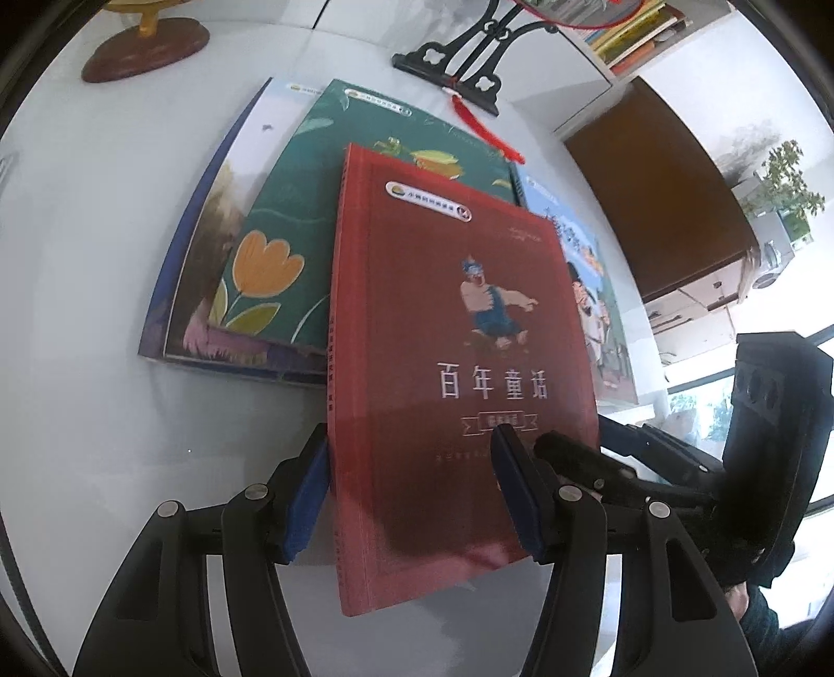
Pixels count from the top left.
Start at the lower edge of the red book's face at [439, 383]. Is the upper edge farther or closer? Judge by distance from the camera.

farther

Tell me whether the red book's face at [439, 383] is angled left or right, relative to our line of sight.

right

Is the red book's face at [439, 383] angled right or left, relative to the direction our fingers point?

right

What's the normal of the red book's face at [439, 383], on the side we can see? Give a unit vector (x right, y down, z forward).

(0.44, -0.31, -0.84)

